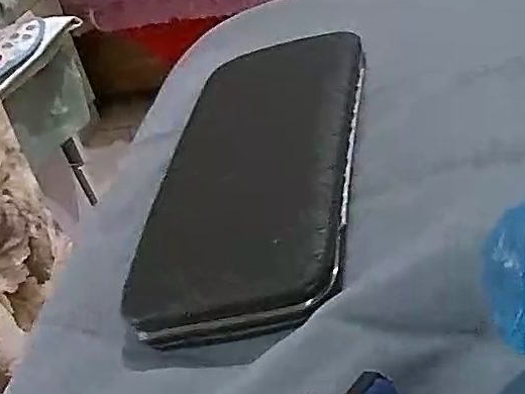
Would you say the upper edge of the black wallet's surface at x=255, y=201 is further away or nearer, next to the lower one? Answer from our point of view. further away
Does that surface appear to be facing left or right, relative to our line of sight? left
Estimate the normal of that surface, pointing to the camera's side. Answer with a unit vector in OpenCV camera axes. x=-0.39, y=-0.71, z=-0.58
